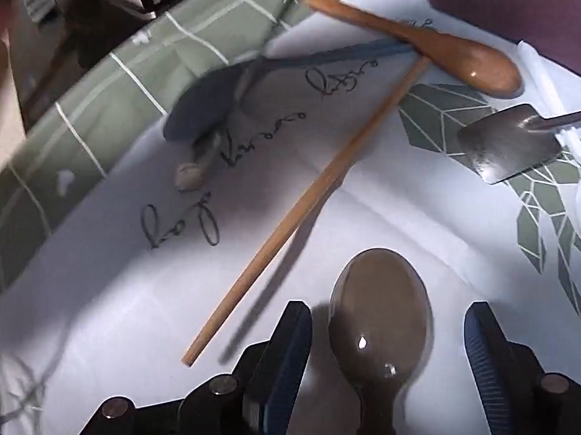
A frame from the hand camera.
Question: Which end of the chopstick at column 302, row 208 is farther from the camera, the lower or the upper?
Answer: upper

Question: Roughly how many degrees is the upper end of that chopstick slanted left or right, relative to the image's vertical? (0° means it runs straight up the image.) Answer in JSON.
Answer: {"direction": "right", "degrees": 39}

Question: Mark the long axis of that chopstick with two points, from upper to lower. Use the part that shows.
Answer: column 429, row 58 and column 185, row 365

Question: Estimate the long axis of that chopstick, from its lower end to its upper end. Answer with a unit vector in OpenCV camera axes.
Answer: (0.60, -0.75, 0.27)

